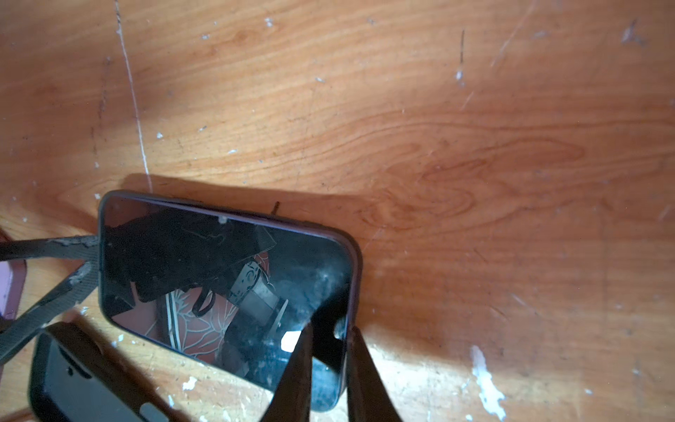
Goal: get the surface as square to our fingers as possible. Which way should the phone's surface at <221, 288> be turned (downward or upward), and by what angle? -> turn it down by 21 deg
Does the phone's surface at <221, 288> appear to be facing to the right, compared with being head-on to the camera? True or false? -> false
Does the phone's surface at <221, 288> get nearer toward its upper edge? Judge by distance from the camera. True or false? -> true
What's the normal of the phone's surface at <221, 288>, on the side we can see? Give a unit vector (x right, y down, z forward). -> [-0.25, 0.13, -0.96]
